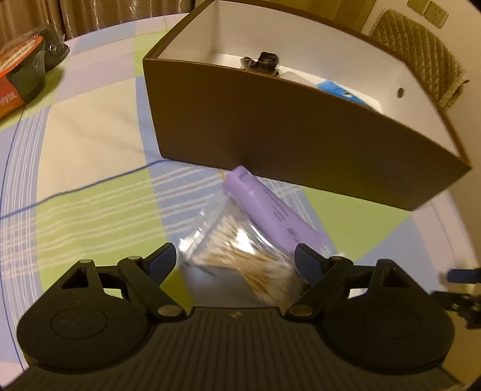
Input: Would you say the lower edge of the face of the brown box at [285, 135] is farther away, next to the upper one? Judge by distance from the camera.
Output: Yes
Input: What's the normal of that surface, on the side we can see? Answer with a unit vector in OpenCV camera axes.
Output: (-0.14, 0.88, -0.46)
